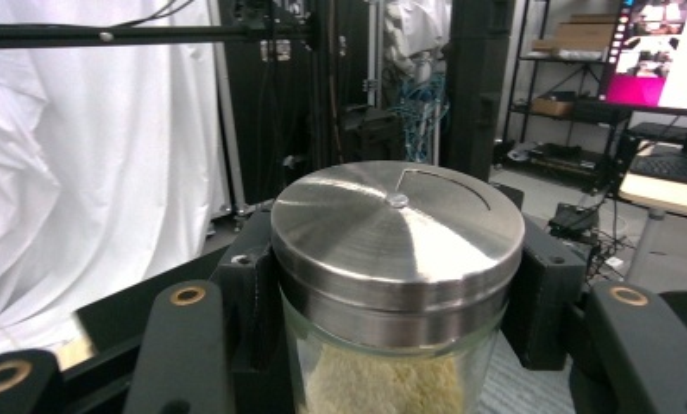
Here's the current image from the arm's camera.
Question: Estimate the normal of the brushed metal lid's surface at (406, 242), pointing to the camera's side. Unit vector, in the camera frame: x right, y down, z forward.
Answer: (0.01, -0.86, -0.51)

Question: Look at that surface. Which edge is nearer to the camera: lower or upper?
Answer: lower

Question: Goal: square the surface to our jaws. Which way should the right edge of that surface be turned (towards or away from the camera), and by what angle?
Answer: 0°

